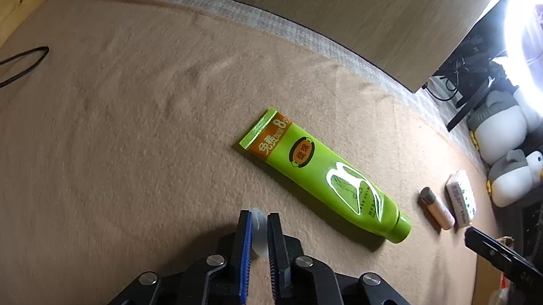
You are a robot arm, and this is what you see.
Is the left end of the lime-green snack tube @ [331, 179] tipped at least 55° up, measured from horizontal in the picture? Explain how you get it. Ends: left [254, 122]; right [405, 238]
Result: Nope
